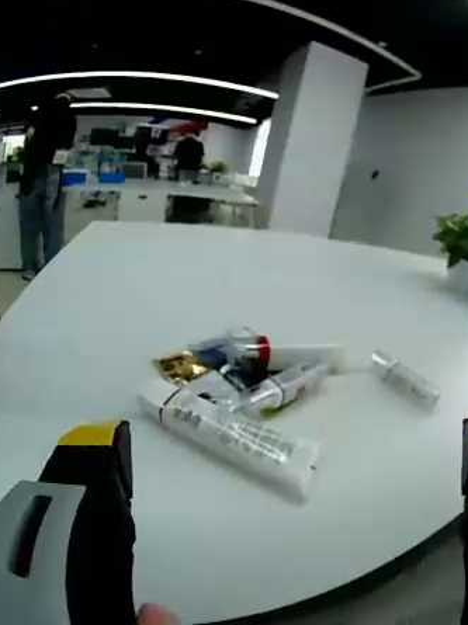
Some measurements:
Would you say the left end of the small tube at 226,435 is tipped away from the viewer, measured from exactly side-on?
Yes.
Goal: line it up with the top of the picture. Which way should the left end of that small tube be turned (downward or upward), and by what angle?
Turn it down by 27 degrees.
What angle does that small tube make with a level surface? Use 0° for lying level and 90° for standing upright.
3 degrees.
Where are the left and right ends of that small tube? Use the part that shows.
143,385 and 315,474
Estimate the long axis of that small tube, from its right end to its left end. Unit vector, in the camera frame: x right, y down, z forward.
(-0.86, -0.37, 0.35)
